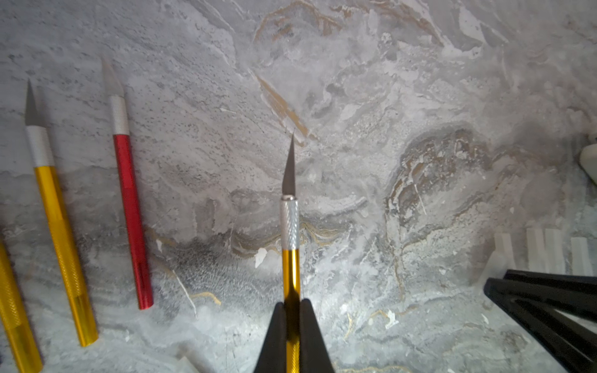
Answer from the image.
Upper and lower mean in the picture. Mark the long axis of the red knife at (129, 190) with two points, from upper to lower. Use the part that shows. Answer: (111, 60) and (146, 309)
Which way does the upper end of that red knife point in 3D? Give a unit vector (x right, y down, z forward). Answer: [-0.09, -0.99, -0.06]
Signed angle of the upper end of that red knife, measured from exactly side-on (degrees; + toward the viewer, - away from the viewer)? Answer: 0
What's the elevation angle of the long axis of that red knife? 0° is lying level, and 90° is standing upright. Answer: 2°
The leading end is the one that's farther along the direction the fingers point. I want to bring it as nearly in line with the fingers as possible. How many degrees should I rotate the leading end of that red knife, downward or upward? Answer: turn it down by 67°
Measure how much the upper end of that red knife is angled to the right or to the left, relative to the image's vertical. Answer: left by 8°
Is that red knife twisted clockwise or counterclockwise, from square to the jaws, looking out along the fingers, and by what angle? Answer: CCW by 5°
